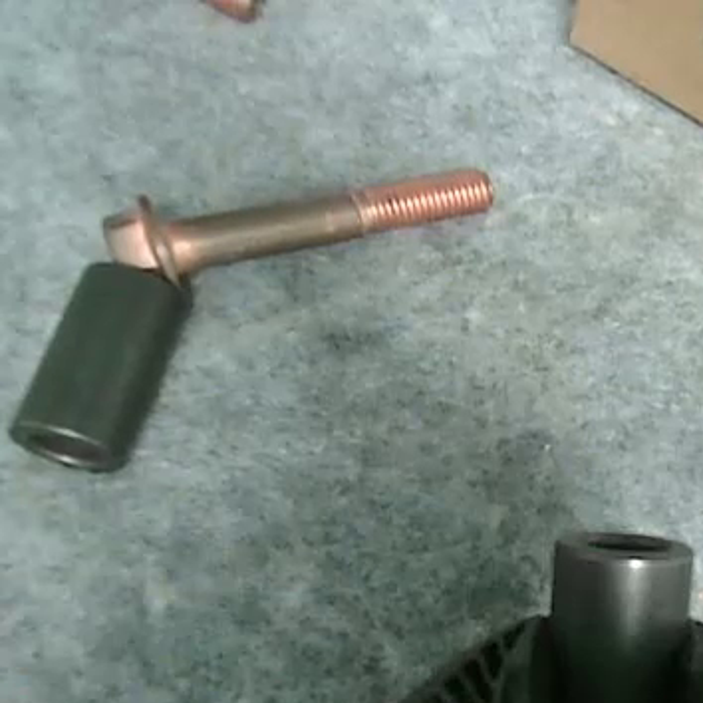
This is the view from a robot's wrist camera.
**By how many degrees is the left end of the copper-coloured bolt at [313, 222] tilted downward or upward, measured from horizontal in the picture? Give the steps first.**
Ends: left [113, 261]; right [492, 187]
Result: 11° downward

